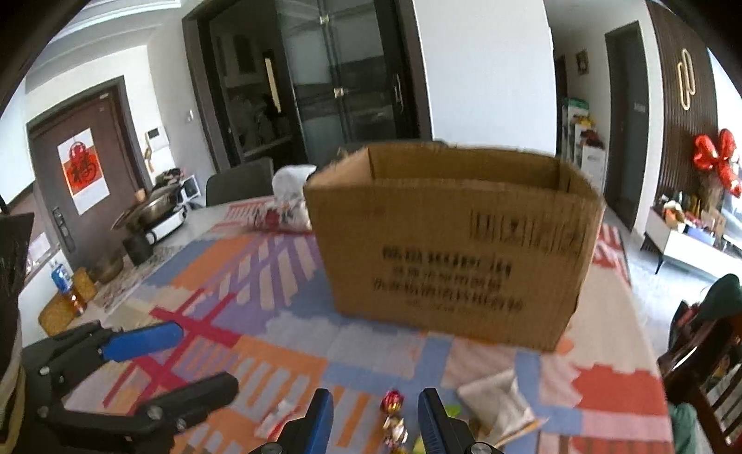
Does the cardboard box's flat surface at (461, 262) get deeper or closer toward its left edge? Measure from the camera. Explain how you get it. Normal (right, down, forward): x=-0.39, y=0.47, z=-0.79
Result: Deeper
